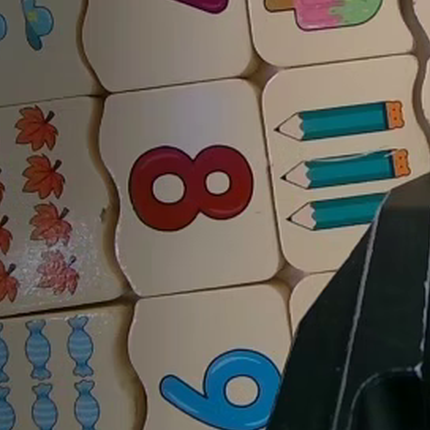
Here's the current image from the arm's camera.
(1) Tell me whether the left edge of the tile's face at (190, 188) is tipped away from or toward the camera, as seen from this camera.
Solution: Away from the camera.
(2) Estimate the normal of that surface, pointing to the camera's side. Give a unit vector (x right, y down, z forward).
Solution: (-0.34, 0.14, -0.93)
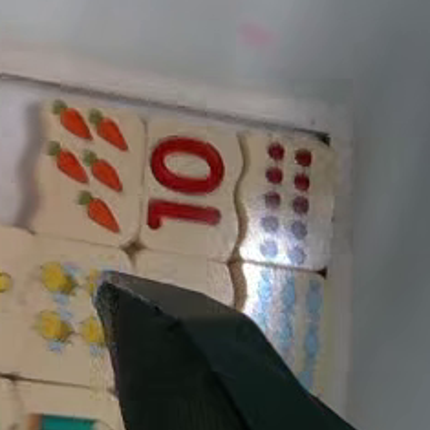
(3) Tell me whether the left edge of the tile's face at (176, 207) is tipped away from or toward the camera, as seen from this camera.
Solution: Toward the camera.
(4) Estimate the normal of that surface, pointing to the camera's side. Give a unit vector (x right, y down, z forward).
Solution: (0.56, -0.15, -0.82)
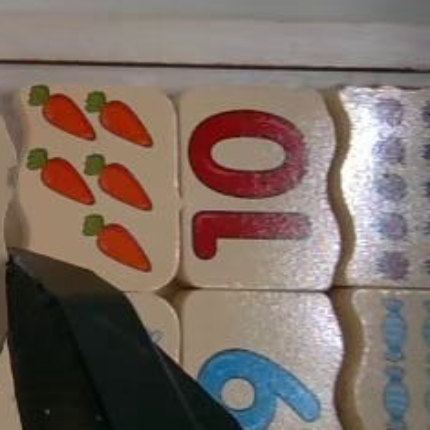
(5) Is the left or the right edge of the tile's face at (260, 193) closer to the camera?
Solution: The left edge.
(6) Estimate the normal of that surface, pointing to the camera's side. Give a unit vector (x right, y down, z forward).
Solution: (0.46, -0.10, -0.88)
